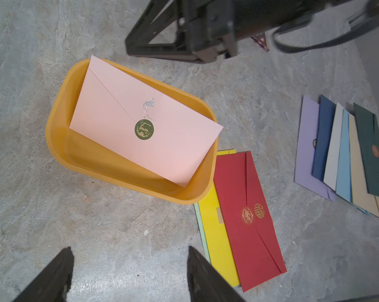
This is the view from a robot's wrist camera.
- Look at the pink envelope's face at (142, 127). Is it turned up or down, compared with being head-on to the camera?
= down
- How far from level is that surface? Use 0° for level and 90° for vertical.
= 35°
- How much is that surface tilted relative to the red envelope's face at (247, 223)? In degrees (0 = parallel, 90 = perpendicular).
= 37°
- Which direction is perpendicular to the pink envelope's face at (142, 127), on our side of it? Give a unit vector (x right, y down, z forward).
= [0.22, 0.29, -0.93]
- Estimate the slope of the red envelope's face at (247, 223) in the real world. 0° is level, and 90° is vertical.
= 2°
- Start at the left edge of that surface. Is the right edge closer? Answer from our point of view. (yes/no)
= no
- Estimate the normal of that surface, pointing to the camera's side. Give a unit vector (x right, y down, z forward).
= [0.53, -0.25, -0.81]
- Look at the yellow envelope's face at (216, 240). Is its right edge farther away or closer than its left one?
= farther away
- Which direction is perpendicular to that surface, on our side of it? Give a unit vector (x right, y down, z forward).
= [0.51, -0.23, -0.83]
